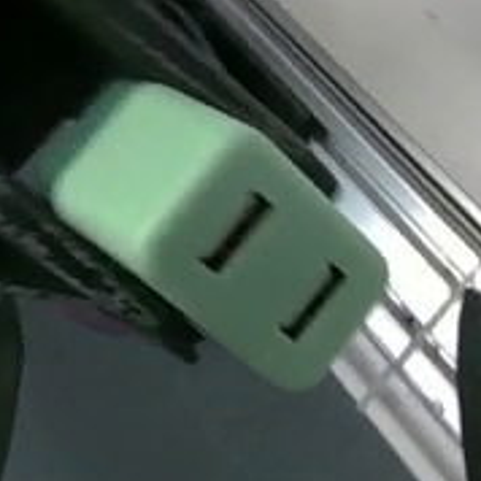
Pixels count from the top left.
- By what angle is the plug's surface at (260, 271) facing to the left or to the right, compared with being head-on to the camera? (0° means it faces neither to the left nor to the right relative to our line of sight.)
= Right by 29°.
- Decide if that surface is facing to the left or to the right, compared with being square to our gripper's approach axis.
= Right.
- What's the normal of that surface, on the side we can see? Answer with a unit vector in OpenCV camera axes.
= x=0.43, y=0.35, z=-0.83
